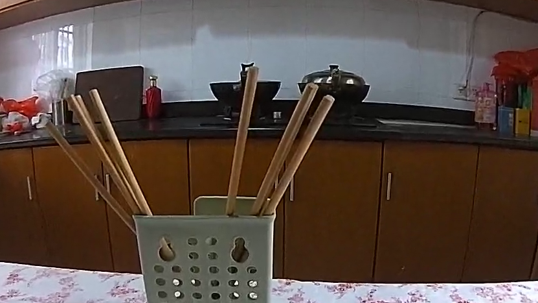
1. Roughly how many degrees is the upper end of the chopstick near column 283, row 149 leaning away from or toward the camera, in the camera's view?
toward the camera by 26°
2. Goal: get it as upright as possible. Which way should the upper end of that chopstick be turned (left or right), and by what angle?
turn it left by 22°
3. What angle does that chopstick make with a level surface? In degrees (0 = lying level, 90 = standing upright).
62°
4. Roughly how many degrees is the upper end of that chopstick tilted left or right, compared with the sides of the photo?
right by 24°
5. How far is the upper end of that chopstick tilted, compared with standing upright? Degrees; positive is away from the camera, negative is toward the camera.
-20
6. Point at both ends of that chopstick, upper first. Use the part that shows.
column 313, row 82 and column 254, row 215
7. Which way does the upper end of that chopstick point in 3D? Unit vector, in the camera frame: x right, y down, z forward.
x=0.35, y=-0.82, z=-0.45
